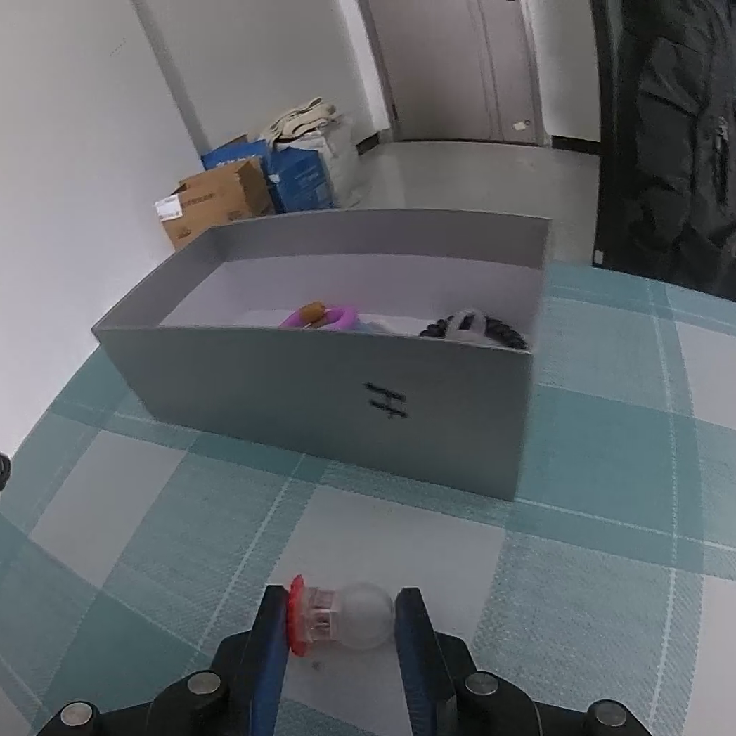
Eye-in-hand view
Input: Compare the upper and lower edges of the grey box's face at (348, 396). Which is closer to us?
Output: upper
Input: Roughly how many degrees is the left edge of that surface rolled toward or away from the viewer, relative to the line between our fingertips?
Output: 24 degrees away
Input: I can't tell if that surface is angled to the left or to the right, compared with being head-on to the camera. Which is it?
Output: left
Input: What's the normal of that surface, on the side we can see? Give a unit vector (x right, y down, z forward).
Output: [-0.37, 0.64, -0.67]
